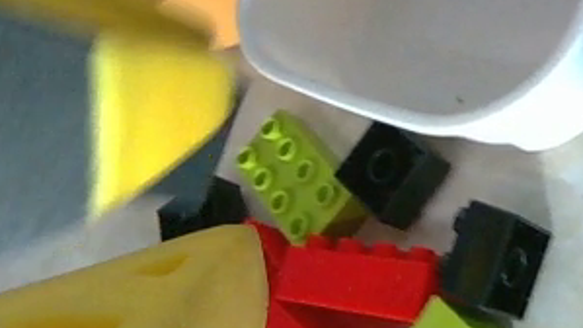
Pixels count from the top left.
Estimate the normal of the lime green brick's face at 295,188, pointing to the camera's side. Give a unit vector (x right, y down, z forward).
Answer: [-0.64, -0.30, -0.71]
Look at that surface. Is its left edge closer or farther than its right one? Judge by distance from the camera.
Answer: Farther
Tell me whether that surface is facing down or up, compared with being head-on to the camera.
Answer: Up
